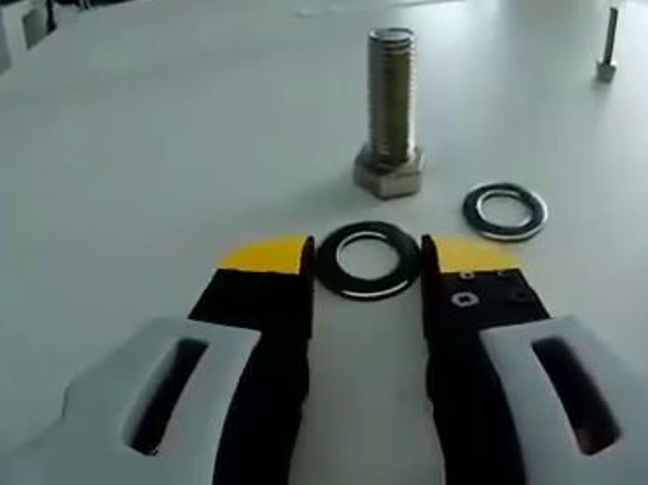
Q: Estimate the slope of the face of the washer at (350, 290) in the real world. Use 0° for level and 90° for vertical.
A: 4°
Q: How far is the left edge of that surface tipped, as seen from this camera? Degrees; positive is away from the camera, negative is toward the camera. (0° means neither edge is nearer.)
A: 1
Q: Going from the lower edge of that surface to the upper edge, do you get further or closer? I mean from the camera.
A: further
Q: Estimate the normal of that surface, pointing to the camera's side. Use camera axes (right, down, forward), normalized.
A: x=-0.06, y=-0.63, z=-0.77
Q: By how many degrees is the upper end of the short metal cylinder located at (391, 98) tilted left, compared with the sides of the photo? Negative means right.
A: 1
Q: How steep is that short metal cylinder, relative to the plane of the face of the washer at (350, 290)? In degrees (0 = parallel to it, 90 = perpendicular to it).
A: 84°
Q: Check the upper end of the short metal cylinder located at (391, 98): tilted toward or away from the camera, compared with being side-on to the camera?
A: toward
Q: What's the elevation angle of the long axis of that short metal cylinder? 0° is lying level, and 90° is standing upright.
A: 88°
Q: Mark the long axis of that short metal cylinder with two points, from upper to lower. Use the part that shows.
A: (389, 28) and (391, 168)
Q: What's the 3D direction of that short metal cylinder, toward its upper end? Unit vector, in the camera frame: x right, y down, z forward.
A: x=-0.10, y=-0.70, z=-0.71
